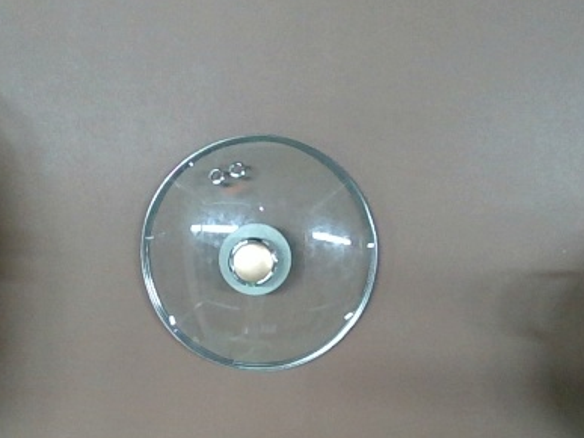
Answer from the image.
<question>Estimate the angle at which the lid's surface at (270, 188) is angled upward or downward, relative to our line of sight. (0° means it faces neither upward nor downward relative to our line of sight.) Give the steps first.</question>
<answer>Normal (right, down, forward): [0.01, 0.05, -1.00]
Result: 0 degrees</answer>
